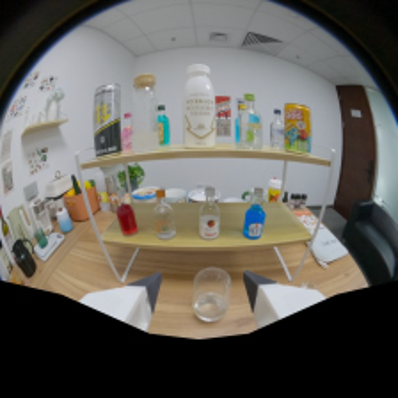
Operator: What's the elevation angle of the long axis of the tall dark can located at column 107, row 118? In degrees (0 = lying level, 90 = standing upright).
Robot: 89 degrees
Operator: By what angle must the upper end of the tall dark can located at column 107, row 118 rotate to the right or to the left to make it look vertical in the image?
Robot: Turn it 1 degree to the right
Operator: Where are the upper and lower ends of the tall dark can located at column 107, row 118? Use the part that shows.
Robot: column 108, row 85 and column 109, row 153
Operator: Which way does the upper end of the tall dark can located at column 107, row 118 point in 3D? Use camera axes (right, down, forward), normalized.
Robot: x=-0.02, y=-0.91, z=-0.41
